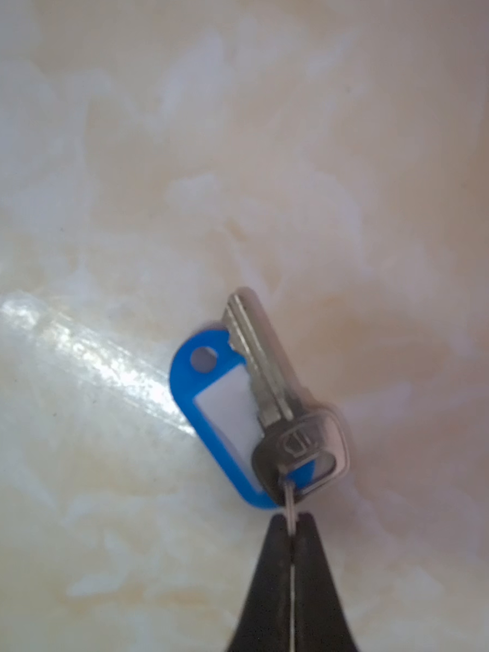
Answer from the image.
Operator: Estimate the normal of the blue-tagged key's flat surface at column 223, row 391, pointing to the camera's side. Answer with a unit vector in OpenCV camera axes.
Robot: x=-0.17, y=0.16, z=-0.97
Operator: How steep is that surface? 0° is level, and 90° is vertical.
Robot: 6 degrees
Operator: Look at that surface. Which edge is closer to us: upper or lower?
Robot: upper
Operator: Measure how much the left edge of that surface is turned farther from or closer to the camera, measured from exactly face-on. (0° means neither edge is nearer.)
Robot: 14 degrees farther
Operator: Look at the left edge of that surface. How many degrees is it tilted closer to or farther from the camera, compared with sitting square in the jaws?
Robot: 4 degrees farther
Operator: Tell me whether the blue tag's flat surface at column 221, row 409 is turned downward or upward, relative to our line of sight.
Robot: down
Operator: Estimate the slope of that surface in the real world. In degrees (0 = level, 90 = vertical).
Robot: 4 degrees
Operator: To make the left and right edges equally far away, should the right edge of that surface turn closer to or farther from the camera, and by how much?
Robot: turn it 10 degrees farther from the camera
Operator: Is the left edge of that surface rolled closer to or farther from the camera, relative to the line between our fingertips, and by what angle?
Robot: 0 degrees
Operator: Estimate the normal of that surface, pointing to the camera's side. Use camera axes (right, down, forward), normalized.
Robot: x=-0.10, y=0.19, z=-0.98
